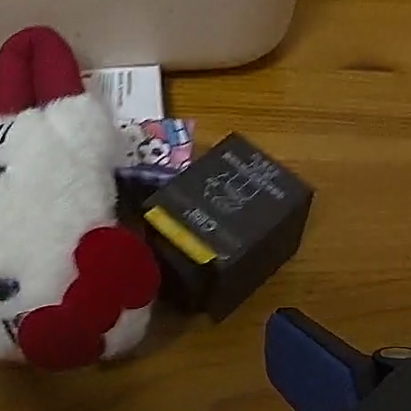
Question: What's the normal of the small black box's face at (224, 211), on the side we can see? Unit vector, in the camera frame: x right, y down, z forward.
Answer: (0.07, -0.58, -0.81)

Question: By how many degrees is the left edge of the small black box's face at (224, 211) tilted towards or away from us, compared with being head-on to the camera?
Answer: 7° towards

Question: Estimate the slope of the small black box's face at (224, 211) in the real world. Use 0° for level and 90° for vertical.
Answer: 2°

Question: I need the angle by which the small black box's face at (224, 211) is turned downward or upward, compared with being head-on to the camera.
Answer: 35° up

